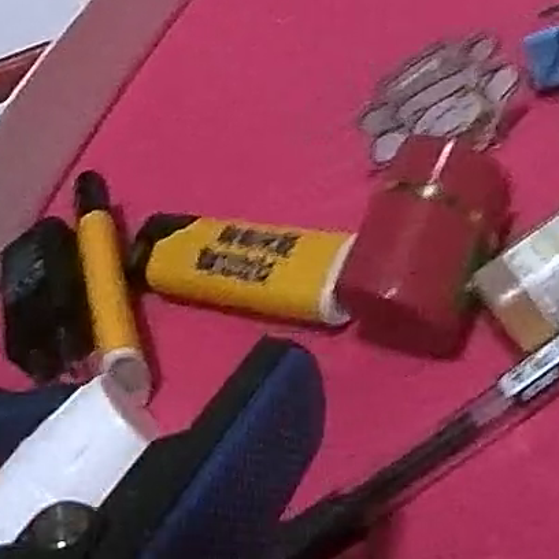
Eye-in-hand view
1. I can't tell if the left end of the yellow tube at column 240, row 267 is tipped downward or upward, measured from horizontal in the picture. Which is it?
Up.
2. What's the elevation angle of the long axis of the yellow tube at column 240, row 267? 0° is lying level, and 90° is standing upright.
0°.
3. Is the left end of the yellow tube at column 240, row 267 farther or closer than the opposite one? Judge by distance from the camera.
Farther.
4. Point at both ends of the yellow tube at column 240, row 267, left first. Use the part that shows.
column 131, row 248 and column 351, row 284
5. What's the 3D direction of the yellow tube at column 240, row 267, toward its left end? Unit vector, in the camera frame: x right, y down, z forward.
(-0.74, -0.10, 0.67)
